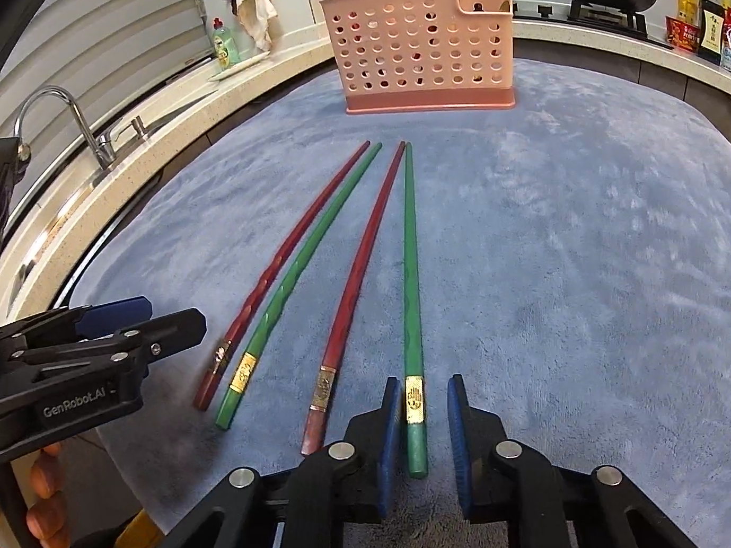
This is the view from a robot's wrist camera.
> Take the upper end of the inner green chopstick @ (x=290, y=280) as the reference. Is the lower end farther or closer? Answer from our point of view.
closer
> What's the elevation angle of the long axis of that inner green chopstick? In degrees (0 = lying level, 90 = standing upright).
0°
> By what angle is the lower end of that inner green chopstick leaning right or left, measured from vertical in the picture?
left by 29°
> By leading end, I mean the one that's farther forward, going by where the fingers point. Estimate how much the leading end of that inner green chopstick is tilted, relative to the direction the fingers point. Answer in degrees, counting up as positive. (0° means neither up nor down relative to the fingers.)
42
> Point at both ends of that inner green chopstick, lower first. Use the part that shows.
(x=220, y=428) and (x=380, y=142)
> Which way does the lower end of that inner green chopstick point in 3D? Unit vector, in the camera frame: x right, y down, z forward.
(-0.34, 0.76, -0.56)
